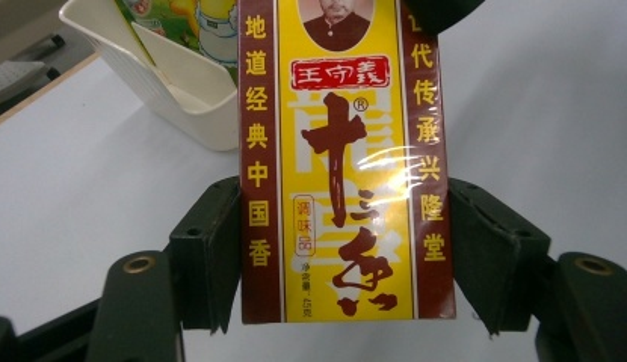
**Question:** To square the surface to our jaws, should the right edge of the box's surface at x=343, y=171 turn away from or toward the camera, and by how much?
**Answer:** turn it away from the camera by 4°

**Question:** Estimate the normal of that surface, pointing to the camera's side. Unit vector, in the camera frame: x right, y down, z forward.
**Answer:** x=-0.05, y=-0.07, z=-1.00

